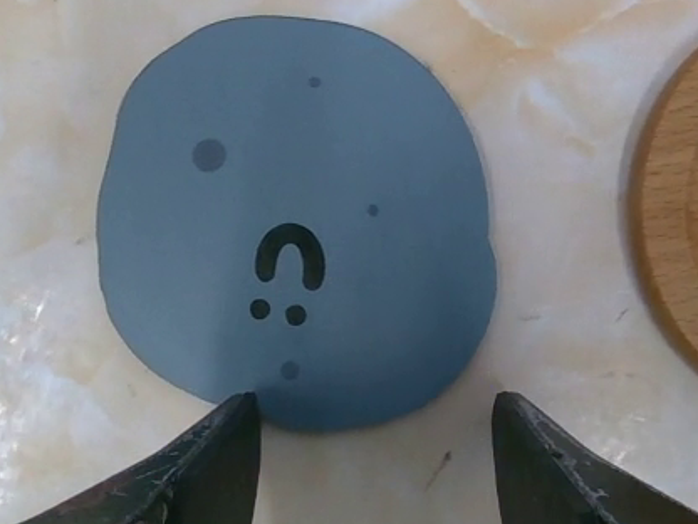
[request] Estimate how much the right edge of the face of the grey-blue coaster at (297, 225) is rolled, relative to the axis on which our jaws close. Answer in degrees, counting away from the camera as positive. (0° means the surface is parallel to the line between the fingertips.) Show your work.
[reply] Normal (right, down, forward): x=-0.09, y=-0.07, z=-0.99
Line between the fingertips: x=1.00, y=0.00, z=-0.05
Result: -2
